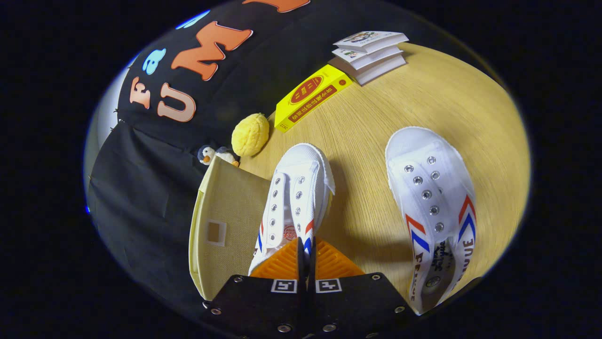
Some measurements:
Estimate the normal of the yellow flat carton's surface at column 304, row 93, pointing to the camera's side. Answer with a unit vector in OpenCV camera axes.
[-0.71, -0.37, -0.60]
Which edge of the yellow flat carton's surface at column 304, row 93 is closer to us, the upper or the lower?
the lower edge
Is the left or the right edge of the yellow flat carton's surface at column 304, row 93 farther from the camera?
the left edge
